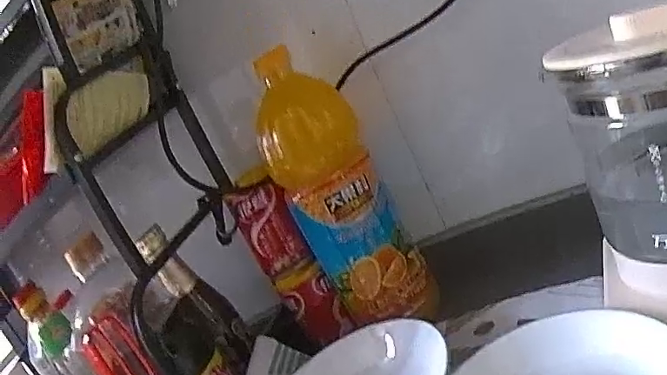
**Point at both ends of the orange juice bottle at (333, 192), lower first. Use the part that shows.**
(409, 332) and (269, 51)

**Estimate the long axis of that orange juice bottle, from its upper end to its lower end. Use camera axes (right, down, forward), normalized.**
(0.48, 0.87, 0.13)

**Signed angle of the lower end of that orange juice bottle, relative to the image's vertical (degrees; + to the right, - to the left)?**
26

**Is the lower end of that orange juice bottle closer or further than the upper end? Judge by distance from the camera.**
Further.

